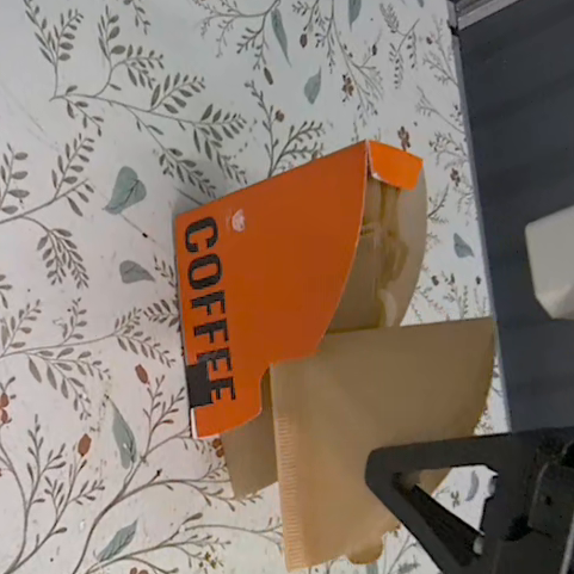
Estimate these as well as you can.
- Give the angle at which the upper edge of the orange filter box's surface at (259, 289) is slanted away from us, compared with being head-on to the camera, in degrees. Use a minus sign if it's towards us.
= 4
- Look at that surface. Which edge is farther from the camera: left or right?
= The left edge.
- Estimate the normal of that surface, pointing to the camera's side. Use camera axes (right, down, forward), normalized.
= x=-0.59, y=-0.05, z=-0.80
